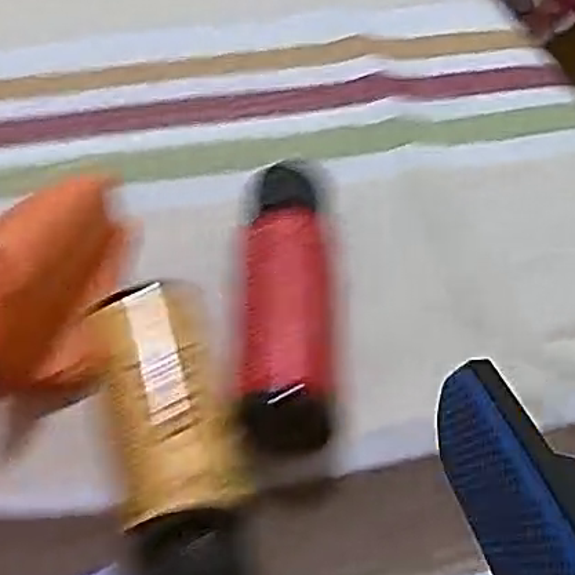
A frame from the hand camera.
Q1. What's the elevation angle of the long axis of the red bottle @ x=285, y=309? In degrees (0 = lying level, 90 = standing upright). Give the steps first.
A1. Ends: upper x=291, y=164; lower x=277, y=453
Axis, lower to upper (right, down, forward): (0.03, -0.78, 0.63)
Up: (0.05, -0.59, -0.80)
Result: 2°

